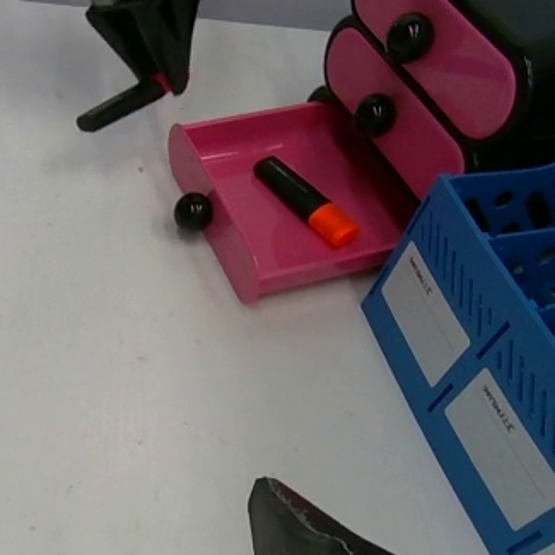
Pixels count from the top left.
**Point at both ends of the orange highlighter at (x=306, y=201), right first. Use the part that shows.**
(x=352, y=242) and (x=260, y=160)

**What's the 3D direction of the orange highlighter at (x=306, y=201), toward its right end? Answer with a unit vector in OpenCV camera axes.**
x=0.64, y=0.63, z=-0.44

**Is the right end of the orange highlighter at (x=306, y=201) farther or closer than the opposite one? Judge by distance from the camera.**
closer

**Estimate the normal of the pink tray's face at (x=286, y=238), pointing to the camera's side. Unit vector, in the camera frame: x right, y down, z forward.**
x=0.22, y=-0.67, z=-0.71

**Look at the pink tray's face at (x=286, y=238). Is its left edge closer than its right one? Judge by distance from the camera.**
yes

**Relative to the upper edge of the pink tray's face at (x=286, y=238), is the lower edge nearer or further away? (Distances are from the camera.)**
nearer

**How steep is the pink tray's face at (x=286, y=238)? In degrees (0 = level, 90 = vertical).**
3 degrees

